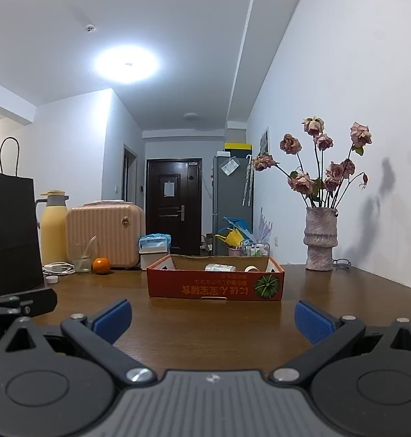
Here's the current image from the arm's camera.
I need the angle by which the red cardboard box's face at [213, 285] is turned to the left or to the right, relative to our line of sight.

4° left

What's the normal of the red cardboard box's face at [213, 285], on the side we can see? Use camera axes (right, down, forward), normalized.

(-0.10, 0.04, -0.99)

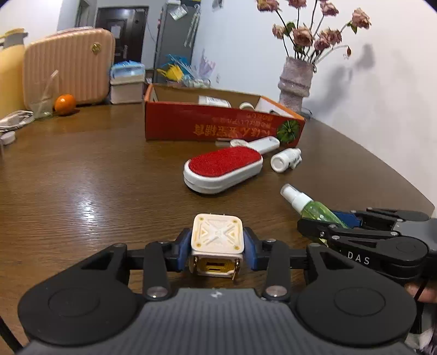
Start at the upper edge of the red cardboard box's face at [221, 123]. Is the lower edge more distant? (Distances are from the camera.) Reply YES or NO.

YES

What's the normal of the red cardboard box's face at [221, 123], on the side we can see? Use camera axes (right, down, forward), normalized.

(0.26, 0.59, -0.77)

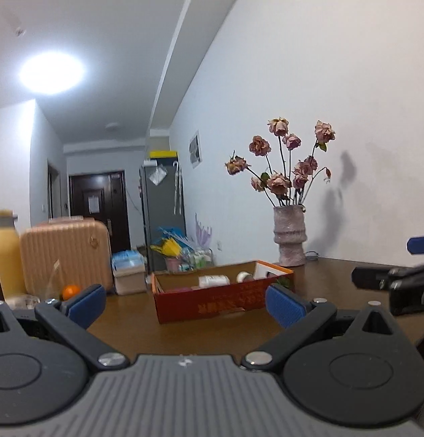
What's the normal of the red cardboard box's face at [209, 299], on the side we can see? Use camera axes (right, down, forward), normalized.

(0.25, 0.00, -0.97)

